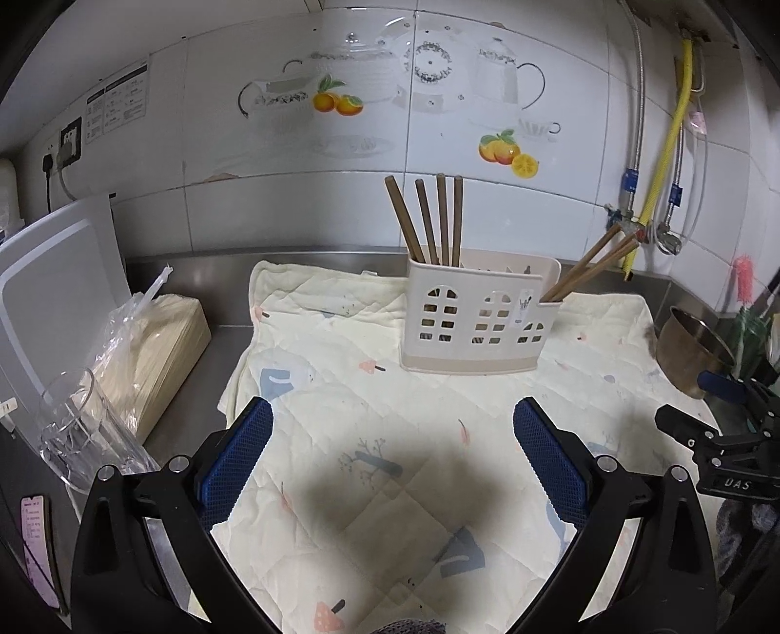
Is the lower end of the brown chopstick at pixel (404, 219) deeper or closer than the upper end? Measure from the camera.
deeper
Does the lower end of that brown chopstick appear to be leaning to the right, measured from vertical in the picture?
yes
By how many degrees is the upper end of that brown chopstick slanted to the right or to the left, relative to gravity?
21° left
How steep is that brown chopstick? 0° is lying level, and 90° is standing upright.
60°
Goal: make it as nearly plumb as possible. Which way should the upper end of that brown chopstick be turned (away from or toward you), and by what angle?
turn it 24° away from me
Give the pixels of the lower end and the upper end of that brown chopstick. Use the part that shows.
(420, 264) and (388, 175)
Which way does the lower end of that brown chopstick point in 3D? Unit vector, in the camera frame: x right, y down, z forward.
[0.31, 0.56, 0.77]
